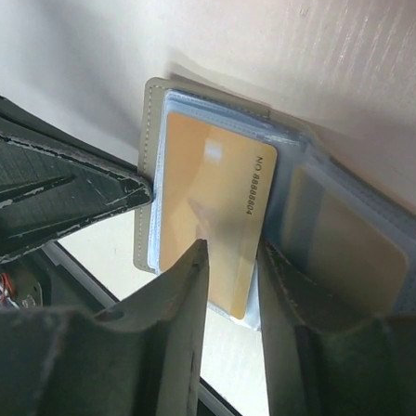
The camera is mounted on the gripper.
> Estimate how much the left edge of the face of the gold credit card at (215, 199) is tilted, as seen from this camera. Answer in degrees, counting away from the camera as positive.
41
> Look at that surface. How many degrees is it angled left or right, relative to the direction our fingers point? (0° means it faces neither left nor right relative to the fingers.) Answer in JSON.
{"direction": "left", "degrees": 40}
